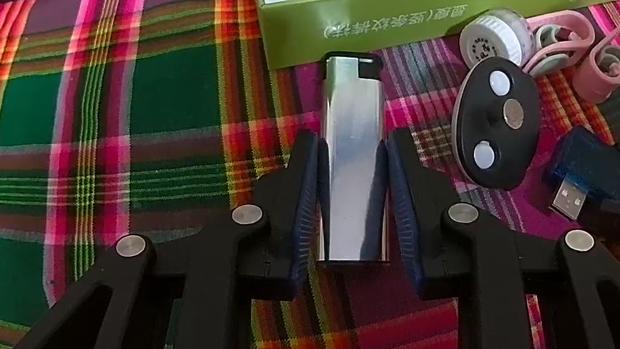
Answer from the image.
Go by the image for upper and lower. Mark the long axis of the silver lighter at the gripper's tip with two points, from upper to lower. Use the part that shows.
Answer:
x=355, y=53 and x=354, y=264
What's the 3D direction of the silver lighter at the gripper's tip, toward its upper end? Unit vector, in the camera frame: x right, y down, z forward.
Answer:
(0.06, -0.96, 0.27)
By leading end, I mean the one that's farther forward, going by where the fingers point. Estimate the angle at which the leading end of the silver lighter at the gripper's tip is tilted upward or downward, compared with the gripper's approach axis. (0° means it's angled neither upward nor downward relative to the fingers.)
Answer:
Upward by 39°.
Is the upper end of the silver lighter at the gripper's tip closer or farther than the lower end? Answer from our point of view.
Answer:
Farther.
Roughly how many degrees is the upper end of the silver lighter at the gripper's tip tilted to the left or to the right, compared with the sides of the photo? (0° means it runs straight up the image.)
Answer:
0°.
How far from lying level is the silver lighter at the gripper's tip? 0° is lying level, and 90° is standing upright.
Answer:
3°.
